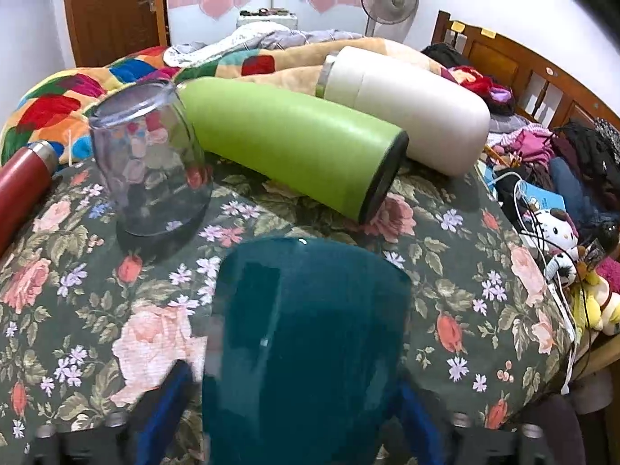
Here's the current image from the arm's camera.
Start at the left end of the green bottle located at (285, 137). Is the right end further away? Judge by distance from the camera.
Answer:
No.
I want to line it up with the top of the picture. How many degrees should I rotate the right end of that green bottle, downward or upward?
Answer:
Turn it up by 21°.
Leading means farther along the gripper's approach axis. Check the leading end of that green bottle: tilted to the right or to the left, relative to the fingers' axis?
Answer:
Left.
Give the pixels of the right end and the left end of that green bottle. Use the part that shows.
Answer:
(389, 186) and (175, 103)
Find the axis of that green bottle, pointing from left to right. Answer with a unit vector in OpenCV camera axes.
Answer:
x=0.82, y=0.49, z=-0.29
